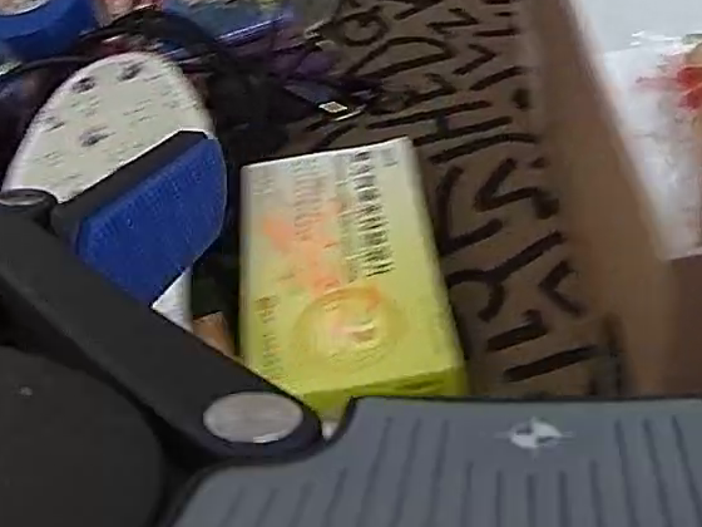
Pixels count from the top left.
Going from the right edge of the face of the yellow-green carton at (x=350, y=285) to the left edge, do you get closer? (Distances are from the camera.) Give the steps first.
Normal (right, down, forward): [-0.18, -0.69, -0.70]
Result: no
